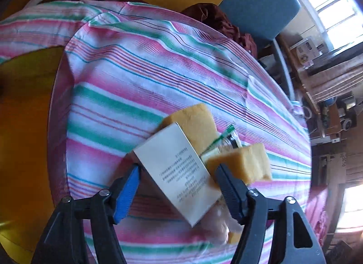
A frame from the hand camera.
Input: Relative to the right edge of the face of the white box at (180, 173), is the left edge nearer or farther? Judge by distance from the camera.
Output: Nearer.
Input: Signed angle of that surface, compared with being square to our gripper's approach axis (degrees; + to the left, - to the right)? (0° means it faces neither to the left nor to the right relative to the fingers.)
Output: -27
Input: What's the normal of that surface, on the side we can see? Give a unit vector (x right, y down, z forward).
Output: x=0.44, y=-0.18, z=-0.88
